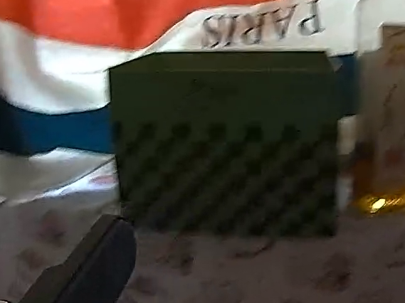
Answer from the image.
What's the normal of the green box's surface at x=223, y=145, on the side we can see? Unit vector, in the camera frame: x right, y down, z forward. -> x=-0.20, y=0.32, z=-0.92
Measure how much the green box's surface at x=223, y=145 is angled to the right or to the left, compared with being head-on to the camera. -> 10 degrees to the left.
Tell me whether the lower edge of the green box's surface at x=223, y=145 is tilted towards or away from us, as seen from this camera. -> Away from us.
